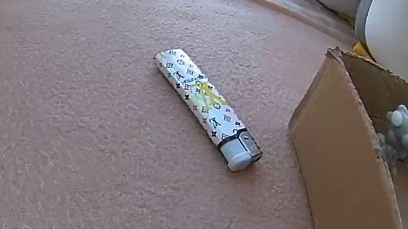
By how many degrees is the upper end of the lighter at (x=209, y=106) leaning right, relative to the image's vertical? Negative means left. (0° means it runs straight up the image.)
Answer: -36
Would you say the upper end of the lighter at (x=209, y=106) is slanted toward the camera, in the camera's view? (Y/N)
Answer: N
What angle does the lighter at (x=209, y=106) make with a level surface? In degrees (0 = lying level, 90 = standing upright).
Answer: 1°.
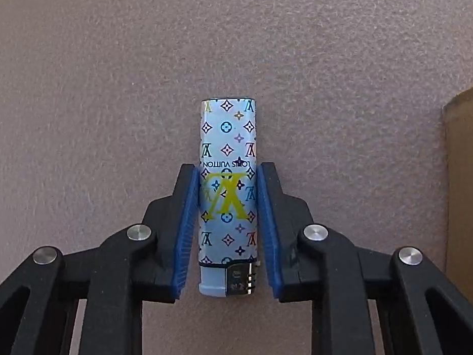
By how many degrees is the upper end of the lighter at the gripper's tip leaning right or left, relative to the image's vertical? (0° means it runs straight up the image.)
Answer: 0°.
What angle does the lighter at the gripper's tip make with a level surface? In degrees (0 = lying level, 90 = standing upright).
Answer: 0°.
